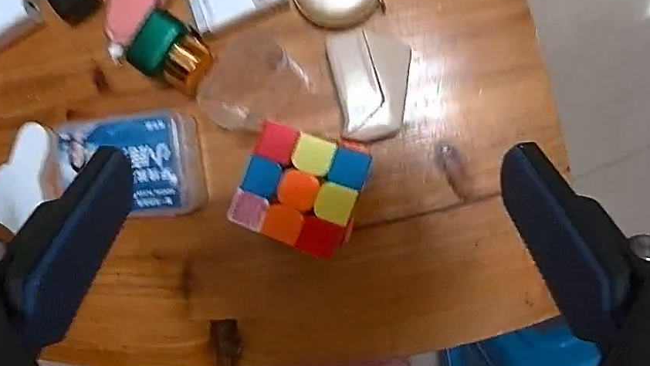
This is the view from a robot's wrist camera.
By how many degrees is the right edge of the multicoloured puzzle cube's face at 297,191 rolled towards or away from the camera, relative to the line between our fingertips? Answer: towards by 6 degrees
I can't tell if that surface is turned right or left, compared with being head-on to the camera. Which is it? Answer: left
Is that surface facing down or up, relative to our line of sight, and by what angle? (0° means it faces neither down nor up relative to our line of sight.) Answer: down by 5 degrees
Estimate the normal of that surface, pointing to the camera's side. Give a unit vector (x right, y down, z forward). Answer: x=-0.10, y=0.07, z=-0.99
